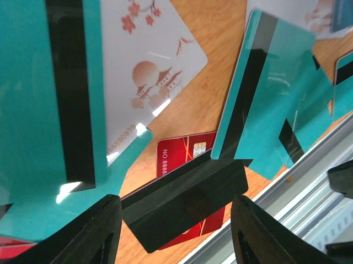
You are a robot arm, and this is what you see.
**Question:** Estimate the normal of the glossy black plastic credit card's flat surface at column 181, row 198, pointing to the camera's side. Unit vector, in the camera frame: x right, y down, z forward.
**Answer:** [0.40, 0.38, -0.83]

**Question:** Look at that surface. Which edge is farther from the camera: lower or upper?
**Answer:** Lower.

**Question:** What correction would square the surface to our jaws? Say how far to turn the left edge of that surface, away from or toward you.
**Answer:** Turn it away from me by 24 degrees.

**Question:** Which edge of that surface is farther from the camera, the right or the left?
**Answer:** Right.

